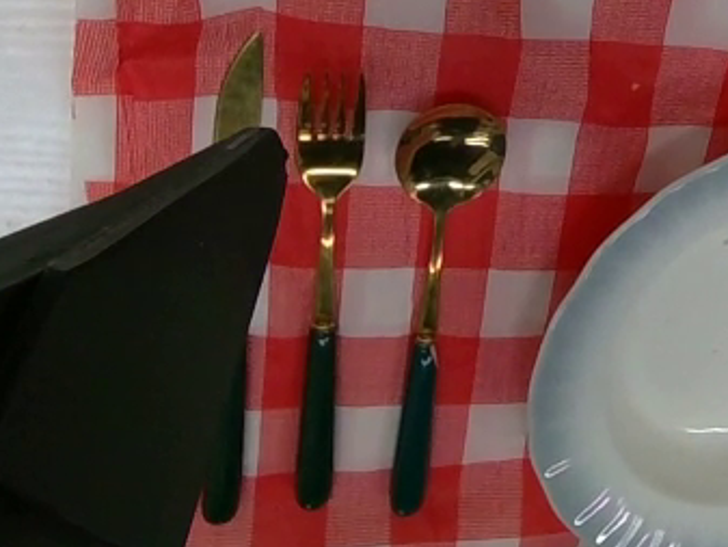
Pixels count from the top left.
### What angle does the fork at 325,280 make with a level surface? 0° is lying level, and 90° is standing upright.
1°

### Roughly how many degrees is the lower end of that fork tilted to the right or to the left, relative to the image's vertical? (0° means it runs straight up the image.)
left by 3°

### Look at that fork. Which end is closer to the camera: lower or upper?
upper

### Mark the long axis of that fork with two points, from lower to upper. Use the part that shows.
315,508 and 335,76

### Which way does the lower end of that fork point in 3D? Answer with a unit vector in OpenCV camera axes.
(-0.03, 0.86, 0.51)

